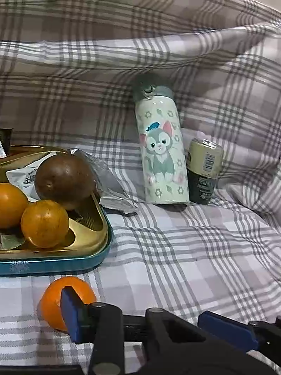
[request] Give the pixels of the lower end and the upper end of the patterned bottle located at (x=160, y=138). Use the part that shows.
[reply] (x=168, y=204) and (x=147, y=73)
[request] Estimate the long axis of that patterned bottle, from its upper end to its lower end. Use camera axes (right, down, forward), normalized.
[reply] x=0.07, y=0.99, z=-0.14
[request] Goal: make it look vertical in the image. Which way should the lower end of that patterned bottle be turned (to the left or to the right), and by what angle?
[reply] Turn it 9° left
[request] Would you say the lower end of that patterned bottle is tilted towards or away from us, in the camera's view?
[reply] Towards
